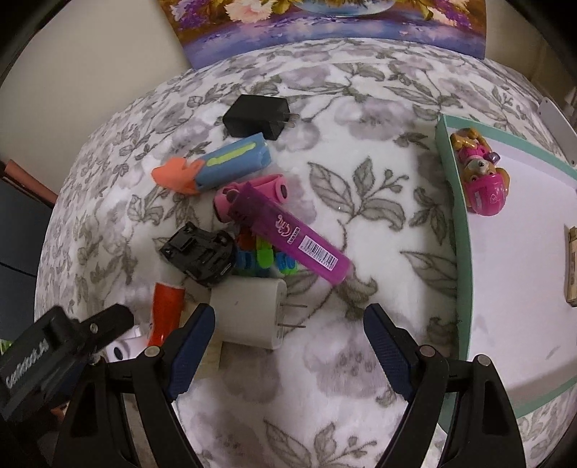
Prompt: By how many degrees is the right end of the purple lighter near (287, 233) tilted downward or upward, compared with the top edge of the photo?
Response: 35 deg downward

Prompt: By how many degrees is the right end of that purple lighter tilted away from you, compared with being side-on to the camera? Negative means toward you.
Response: 21

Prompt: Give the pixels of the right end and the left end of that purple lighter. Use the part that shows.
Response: (346, 275) and (228, 192)

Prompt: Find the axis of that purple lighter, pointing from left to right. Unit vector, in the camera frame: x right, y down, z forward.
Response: [0.77, 0.54, 0.33]

